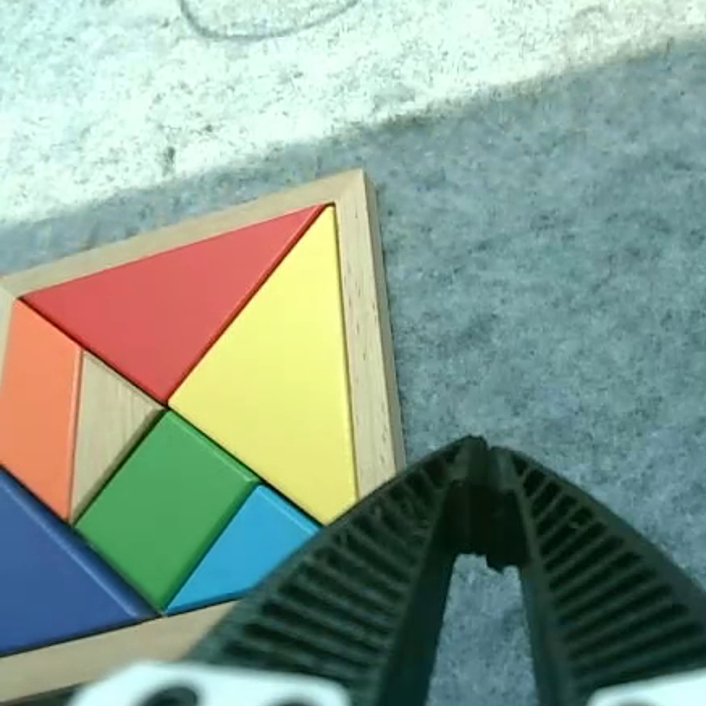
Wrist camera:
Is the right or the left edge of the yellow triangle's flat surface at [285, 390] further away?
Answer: the left edge
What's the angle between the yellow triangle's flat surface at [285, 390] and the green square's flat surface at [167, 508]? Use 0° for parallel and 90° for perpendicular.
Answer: 2 deg
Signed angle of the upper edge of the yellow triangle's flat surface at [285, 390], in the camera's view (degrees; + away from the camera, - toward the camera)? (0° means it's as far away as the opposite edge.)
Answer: 23
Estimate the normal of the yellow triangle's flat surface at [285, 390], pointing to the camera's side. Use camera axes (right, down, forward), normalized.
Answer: (-0.41, -0.38, -0.83)
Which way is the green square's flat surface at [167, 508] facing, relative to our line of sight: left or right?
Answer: left
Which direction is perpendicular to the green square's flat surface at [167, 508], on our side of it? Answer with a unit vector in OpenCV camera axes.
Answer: (-0.43, -0.36, -0.83)
